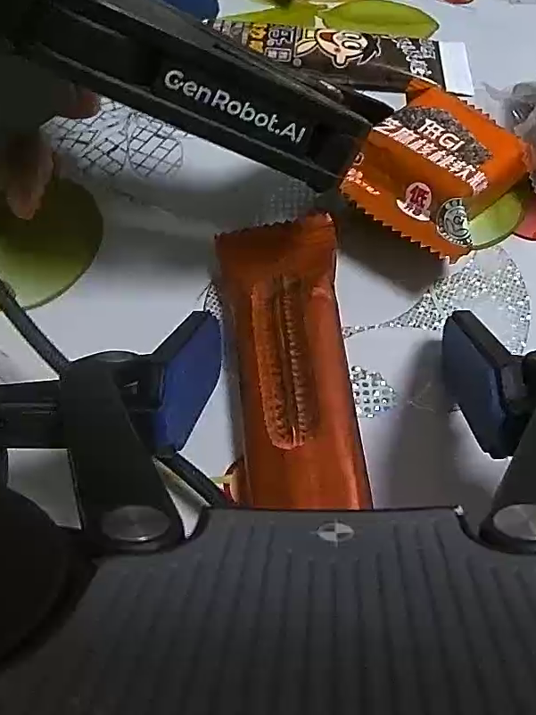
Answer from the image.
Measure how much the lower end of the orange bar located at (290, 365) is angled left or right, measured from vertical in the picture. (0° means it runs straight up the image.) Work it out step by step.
Ends: lower (306, 514); upper (277, 214)
Result: Right by 5 degrees
